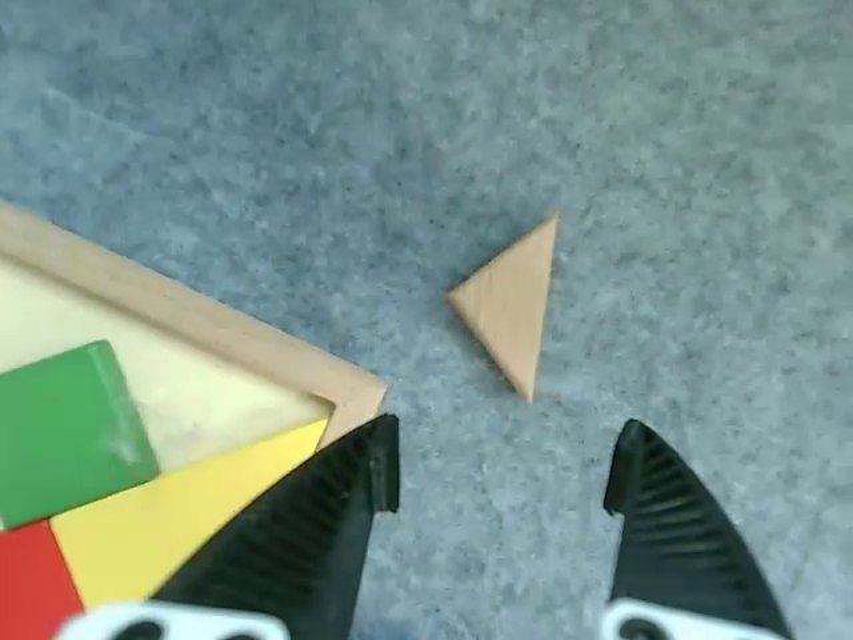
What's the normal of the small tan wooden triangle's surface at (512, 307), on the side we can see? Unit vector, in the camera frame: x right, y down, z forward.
x=0.04, y=0.02, z=-1.00

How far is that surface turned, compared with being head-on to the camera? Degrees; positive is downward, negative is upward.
0

